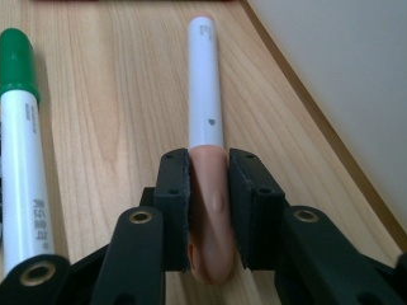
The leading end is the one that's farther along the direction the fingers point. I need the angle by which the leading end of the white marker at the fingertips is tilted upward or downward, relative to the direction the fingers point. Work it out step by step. Ends: upper [200, 15]; lower [213, 282]
Axis, lower to upper (right, down, forward): [-0.03, -0.88, 0.48]
Fingers: [-0.07, -0.31, 0.95]
Result: 43° up
